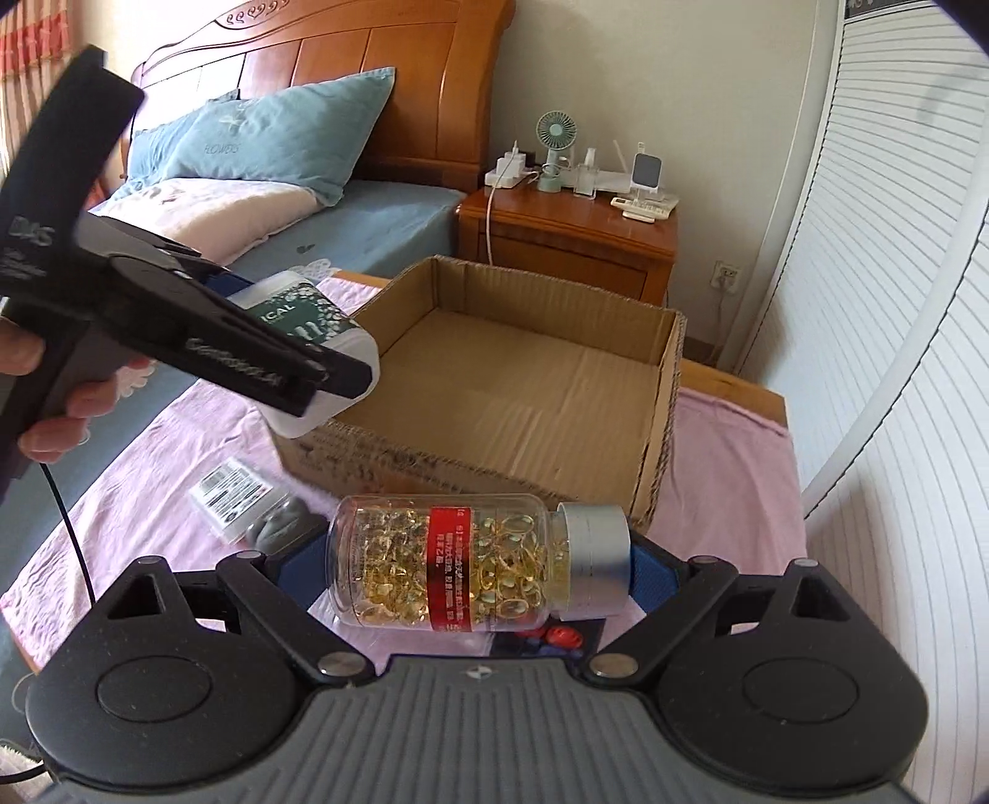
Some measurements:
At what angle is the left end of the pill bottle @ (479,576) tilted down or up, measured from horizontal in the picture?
Down by 1°.
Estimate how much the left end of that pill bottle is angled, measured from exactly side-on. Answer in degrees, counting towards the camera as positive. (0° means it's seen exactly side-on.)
3
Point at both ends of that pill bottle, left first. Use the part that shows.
(327,573) and (631,567)
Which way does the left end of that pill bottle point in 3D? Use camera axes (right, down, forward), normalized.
(-1.00, 0.00, -0.08)
